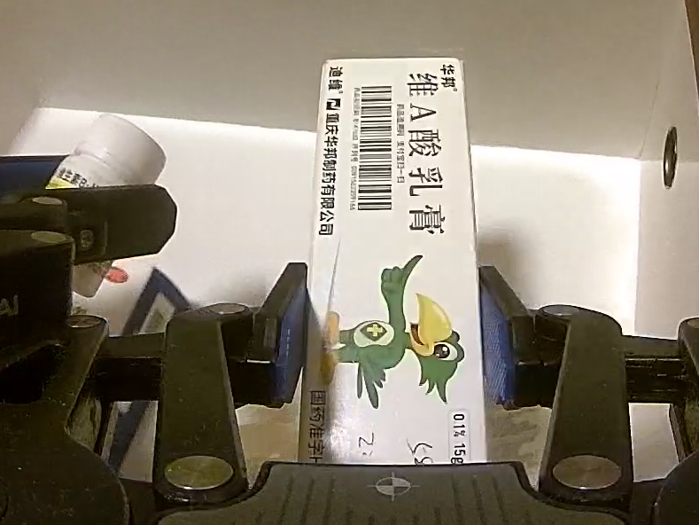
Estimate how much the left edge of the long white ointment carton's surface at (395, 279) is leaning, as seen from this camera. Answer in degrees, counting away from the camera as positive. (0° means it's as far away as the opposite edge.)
3
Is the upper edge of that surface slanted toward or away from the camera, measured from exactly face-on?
Away
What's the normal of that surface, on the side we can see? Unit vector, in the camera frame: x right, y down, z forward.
x=-0.11, y=-0.43, z=-0.90
